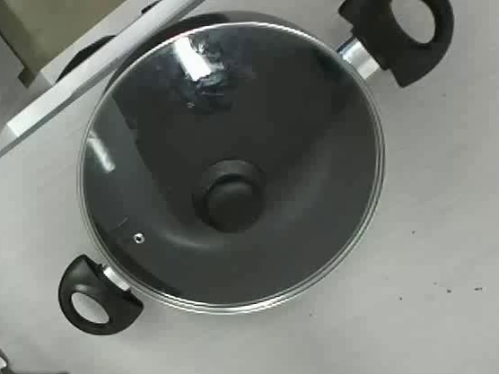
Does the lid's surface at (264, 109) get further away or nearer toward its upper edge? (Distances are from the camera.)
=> nearer
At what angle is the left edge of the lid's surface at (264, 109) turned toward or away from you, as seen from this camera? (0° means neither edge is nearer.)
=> toward me by 2 degrees
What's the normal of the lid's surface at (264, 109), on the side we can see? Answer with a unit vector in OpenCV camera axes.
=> [0.01, 0.46, -0.89]
